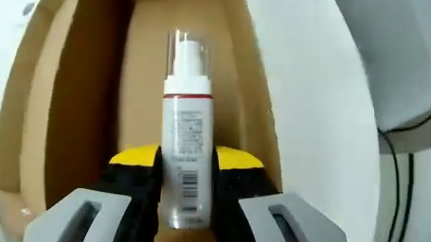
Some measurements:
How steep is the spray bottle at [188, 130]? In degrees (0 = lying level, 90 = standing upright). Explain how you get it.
Ends: upper [188, 30]; lower [187, 228]
Axis, lower to upper (right, down, forward): [-0.03, -1.00, 0.07]
Up: [0.03, -0.17, -0.98]
Result: 6 degrees
